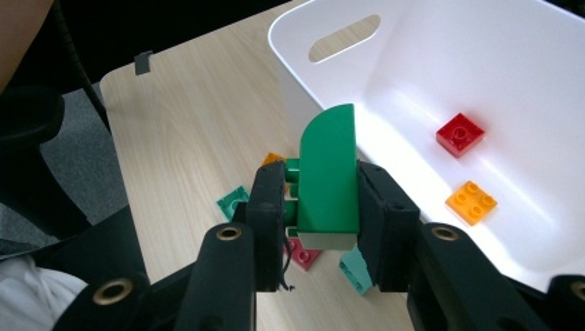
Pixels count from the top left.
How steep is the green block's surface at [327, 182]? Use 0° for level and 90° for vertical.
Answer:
5°.
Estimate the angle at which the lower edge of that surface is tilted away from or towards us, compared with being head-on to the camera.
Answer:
24° towards.
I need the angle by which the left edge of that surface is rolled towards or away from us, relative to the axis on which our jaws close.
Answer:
5° away.
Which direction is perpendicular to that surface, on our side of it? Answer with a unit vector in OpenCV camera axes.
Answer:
(-0.09, -0.45, -0.89)
